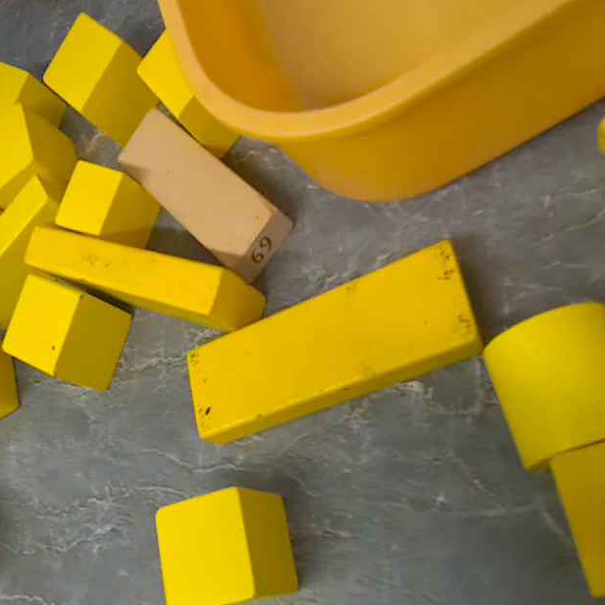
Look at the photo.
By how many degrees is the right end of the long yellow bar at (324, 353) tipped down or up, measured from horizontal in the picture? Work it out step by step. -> Ends: right (468, 294); left (190, 408)
Result: 22° up
